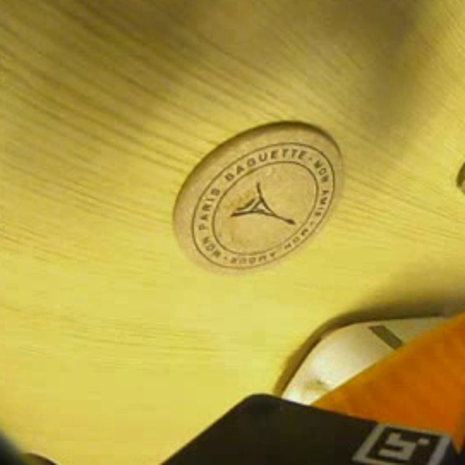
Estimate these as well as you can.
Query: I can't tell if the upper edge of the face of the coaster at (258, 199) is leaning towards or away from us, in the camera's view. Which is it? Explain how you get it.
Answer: Normal (right, down, forward): (0.50, 0.61, -0.61)
Result: towards
